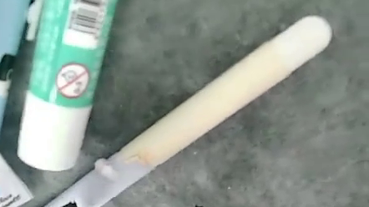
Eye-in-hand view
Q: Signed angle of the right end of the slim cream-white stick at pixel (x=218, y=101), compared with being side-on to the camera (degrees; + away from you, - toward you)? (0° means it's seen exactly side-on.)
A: 0
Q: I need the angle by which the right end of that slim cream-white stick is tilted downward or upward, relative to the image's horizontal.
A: 36° upward
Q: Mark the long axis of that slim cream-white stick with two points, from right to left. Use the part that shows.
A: (x=327, y=22) and (x=128, y=167)
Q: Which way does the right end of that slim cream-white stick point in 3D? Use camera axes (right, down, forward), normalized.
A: x=0.80, y=-0.60, z=-0.07
